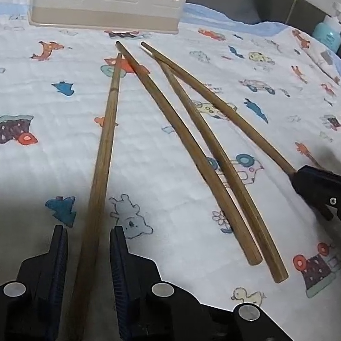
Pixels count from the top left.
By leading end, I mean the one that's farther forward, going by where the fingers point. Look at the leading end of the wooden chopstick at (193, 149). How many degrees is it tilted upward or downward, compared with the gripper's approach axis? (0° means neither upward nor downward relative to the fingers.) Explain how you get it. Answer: Ends: upper (117, 41); lower (258, 263)
Axis, lower to upper (right, down, forward): x=-0.42, y=-0.76, z=0.50
Fingers: x=-0.28, y=-0.29, z=0.92
Result: 35 deg upward
